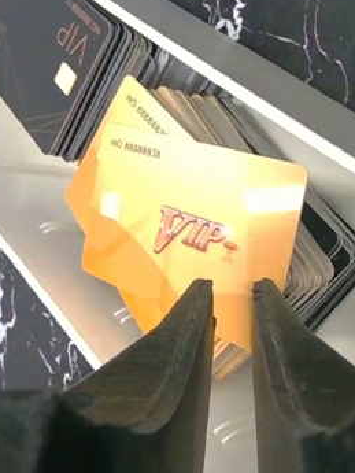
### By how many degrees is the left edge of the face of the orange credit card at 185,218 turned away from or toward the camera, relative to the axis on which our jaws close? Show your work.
Normal (right, down, forward): [-0.67, 0.00, -0.74]
Line between the fingertips: [1.00, 0.00, -0.09]
Result: 37° away from the camera.

